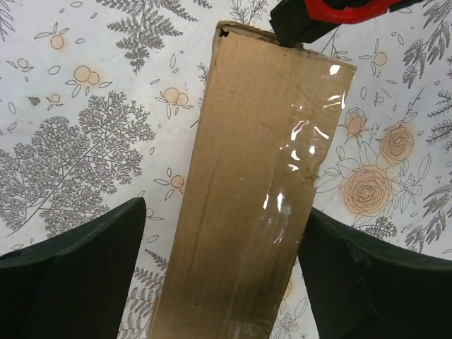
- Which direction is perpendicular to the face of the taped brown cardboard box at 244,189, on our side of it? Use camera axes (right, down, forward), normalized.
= (0.03, 0.17, -0.99)
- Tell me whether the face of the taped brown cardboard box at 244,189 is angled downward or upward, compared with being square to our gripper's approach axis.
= Up
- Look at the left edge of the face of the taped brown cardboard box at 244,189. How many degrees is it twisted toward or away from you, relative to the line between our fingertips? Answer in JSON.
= {"direction": "toward", "degrees": 1}
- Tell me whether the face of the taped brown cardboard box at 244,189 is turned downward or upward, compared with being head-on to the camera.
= Down
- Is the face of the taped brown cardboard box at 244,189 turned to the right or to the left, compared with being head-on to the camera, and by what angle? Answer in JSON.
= {"direction": "right", "degrees": 6}
